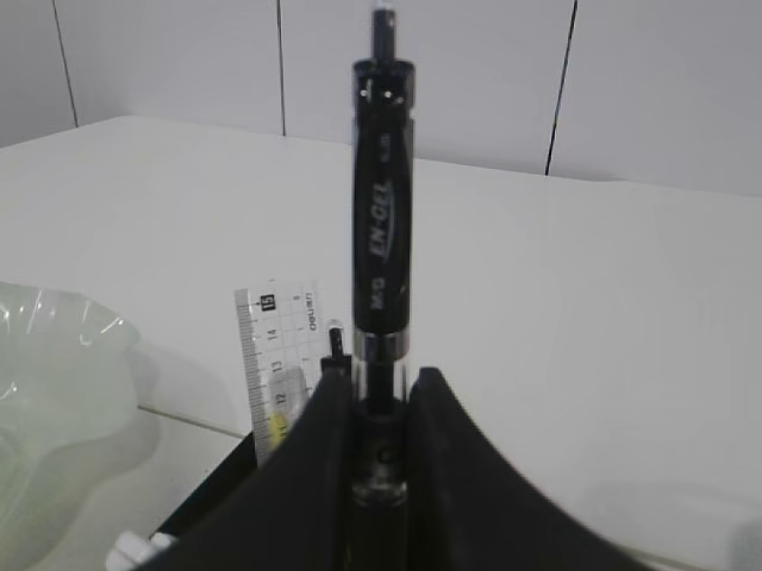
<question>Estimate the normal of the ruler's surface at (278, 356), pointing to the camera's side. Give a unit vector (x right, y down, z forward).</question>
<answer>[0.59, -0.06, -0.80]</answer>
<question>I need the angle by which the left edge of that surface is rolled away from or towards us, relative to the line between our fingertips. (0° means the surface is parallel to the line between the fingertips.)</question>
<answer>Towards us by 35 degrees.</answer>
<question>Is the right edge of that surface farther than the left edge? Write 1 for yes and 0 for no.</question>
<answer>1</answer>
